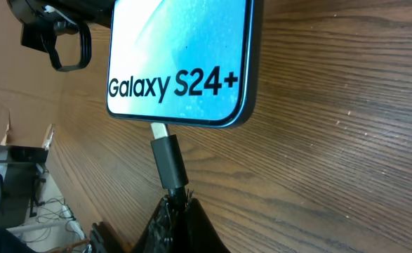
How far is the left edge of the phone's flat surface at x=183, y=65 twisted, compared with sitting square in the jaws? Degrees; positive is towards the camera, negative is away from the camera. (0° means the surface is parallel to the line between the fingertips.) -41
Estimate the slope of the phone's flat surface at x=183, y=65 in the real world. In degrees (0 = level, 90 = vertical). 6 deg.
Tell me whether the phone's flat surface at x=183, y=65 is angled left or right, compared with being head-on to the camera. Left.
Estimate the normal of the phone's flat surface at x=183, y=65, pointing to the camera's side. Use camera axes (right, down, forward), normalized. [-0.59, -0.04, -0.80]
